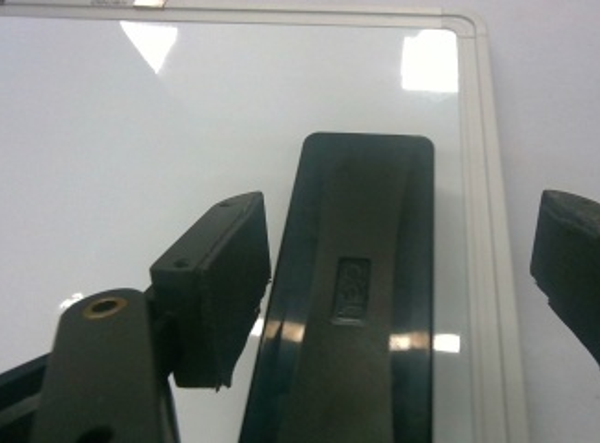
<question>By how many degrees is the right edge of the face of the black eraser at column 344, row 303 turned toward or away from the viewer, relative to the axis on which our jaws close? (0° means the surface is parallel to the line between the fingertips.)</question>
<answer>2° toward</answer>
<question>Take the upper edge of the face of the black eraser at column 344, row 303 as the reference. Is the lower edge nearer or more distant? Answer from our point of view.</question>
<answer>nearer</answer>
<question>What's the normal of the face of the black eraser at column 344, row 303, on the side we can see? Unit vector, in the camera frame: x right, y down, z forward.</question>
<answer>x=-0.17, y=-0.52, z=-0.84</answer>
